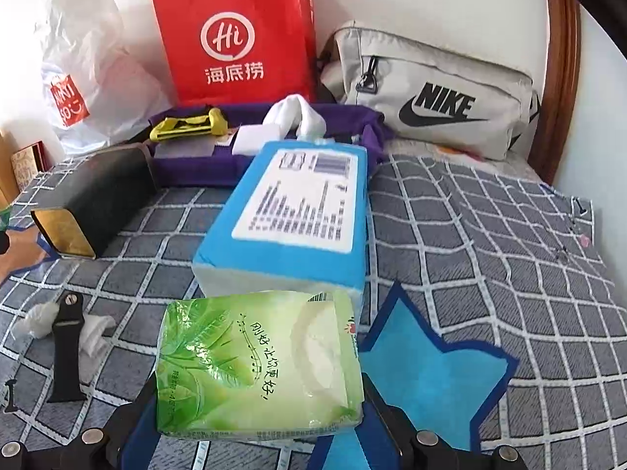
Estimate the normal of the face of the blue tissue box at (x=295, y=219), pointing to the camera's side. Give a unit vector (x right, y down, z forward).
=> [0.02, -0.75, -0.66]
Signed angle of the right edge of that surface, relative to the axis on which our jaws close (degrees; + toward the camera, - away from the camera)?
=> 6
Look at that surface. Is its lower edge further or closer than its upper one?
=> Closer
